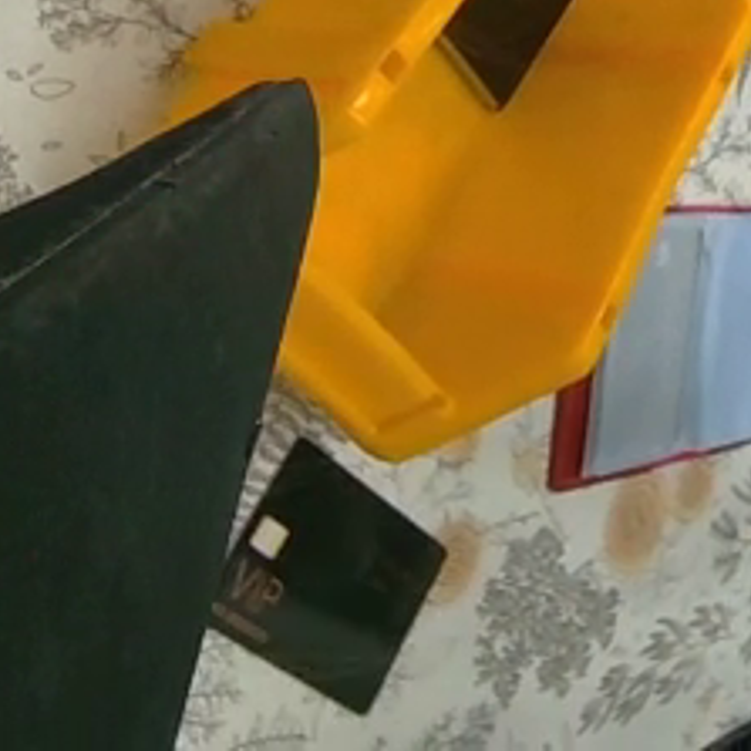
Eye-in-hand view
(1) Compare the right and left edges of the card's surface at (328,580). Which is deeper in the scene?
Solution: right
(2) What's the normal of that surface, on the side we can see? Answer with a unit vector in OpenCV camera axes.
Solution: [0.67, 0.21, -0.71]
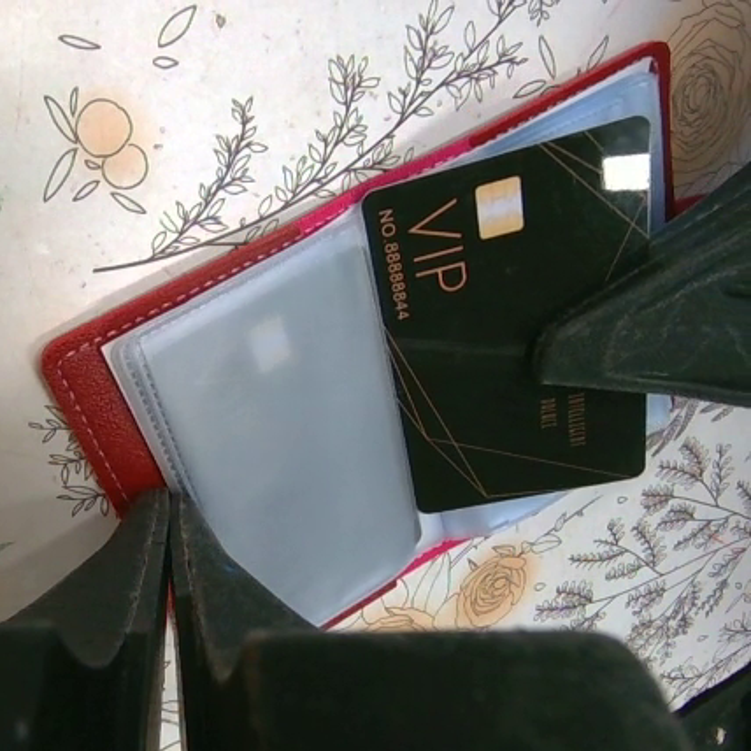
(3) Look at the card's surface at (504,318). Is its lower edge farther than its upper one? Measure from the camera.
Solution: yes
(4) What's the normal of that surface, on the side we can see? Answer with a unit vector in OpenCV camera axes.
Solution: [0.11, 0.40, -0.91]
